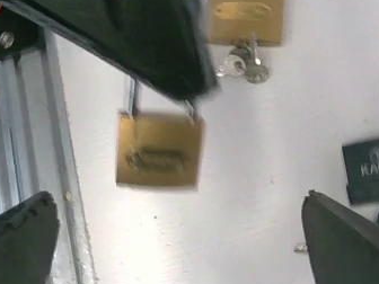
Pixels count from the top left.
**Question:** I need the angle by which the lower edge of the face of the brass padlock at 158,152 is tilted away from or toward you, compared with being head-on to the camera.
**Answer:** 19° away from me

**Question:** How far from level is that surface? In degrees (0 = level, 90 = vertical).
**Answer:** 36°

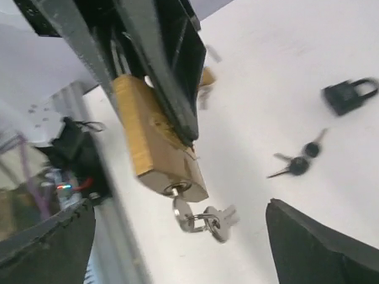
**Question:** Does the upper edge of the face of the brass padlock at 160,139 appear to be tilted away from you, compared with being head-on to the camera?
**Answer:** yes

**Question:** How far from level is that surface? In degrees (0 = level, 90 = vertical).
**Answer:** 75°

